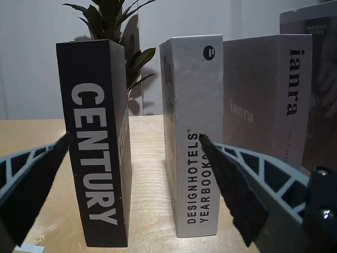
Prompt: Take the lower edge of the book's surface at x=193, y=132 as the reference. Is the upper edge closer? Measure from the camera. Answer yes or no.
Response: Yes.

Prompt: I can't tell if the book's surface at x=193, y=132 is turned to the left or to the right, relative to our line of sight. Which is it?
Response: Right.

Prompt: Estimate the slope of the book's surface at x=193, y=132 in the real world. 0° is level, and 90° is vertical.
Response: 89 degrees.

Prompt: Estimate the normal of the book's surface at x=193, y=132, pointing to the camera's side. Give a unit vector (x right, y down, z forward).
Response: x=0.12, y=0.35, z=-0.93

